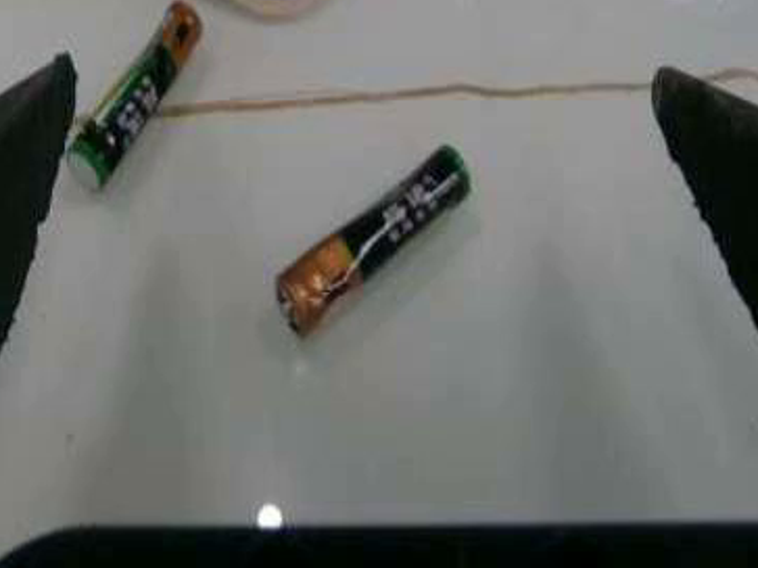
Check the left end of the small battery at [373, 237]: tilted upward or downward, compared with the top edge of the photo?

downward

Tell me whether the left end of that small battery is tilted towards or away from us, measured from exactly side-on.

towards us

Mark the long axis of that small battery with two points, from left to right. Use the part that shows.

[281, 309] and [464, 164]

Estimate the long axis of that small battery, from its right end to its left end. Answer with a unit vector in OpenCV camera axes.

x=-0.80, y=0.49, z=-0.35

